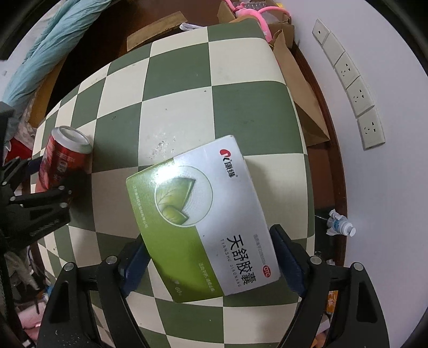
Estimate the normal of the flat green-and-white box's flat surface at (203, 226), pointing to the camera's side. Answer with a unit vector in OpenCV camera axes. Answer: (-0.07, -0.10, -0.99)
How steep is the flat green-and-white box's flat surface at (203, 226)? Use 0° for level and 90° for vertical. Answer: 6 degrees
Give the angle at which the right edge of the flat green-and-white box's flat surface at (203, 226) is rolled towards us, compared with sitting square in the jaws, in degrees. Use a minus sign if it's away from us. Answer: 4
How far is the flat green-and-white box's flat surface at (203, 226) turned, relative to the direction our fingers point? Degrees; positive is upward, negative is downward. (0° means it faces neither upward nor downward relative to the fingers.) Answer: 18
